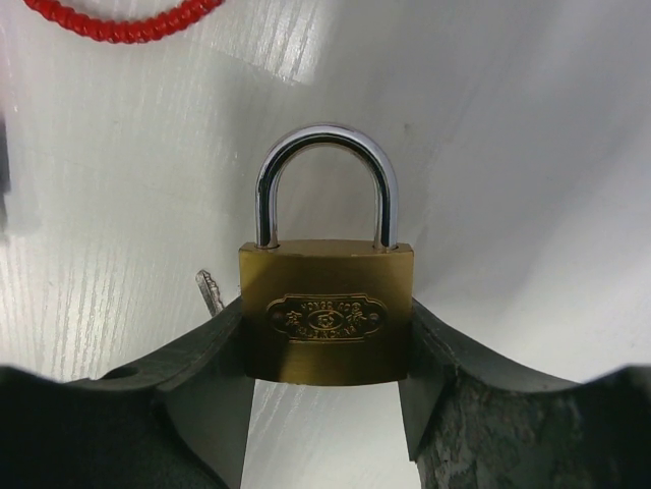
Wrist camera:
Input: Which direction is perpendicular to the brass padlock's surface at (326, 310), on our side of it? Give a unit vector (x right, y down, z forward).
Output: x=-0.04, y=0.12, z=-0.99
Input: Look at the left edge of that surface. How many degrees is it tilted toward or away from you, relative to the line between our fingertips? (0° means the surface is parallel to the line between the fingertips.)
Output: away by 2°
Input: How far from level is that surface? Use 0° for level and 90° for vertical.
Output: 23°
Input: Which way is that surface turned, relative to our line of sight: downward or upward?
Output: down
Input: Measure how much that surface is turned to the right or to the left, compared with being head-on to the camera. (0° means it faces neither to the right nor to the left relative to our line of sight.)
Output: left by 3°
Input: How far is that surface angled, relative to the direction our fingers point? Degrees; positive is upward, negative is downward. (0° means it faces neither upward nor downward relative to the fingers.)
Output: 42
